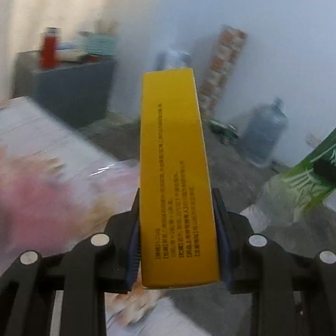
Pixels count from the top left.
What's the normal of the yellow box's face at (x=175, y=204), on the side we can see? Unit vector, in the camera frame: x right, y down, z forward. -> [-0.07, -0.39, -0.92]
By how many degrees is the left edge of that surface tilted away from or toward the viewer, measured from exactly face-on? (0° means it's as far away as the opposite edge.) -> away by 2°
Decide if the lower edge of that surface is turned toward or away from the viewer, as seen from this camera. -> toward
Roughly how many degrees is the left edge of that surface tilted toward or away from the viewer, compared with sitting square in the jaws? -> away by 4°
